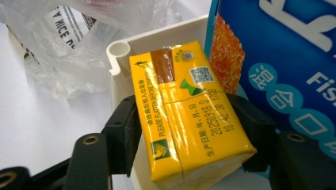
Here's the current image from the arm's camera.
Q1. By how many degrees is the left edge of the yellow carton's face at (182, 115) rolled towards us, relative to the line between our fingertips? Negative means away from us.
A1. -4

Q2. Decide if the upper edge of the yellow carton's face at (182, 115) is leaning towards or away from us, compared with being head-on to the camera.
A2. Away.

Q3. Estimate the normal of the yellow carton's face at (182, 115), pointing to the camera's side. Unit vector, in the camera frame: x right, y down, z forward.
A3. (-0.07, -0.49, -0.87)

